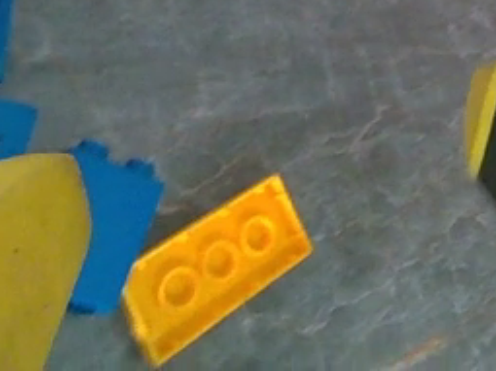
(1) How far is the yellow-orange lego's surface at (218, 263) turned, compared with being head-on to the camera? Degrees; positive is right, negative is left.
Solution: 25
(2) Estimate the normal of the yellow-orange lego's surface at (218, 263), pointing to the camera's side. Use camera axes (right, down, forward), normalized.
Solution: (0.45, -0.09, -0.89)
